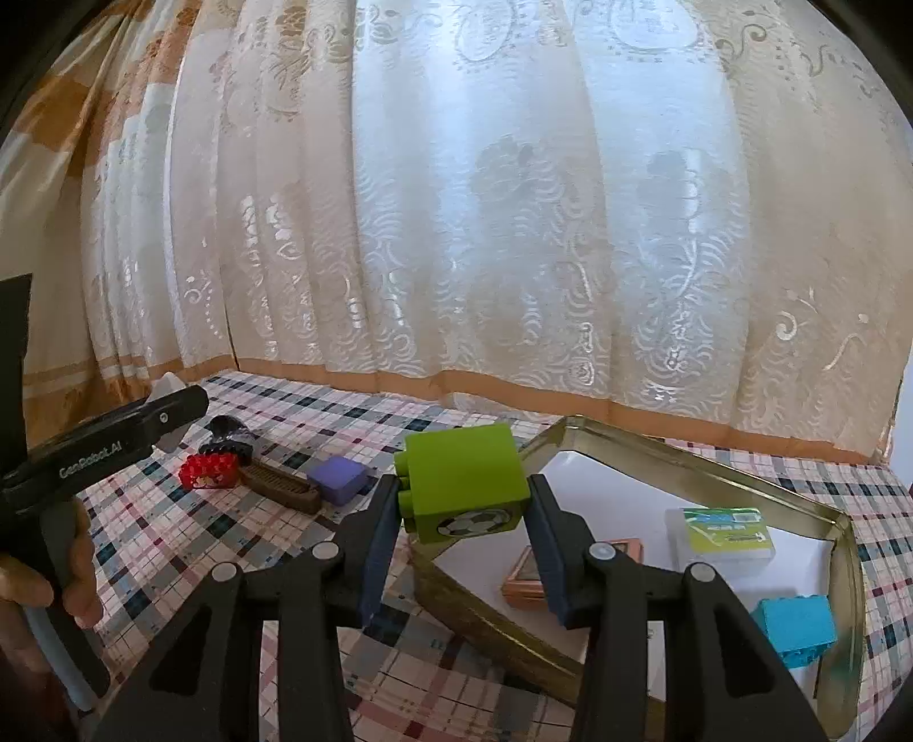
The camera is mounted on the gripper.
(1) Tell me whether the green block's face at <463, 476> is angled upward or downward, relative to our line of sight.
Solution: upward
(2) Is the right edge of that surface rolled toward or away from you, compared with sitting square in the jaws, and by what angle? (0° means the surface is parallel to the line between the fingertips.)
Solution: away from me by 1 deg
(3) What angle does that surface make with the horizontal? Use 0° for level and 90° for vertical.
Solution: 23 deg
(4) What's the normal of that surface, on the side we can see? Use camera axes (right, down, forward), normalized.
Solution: x=0.02, y=-0.70, z=-0.71
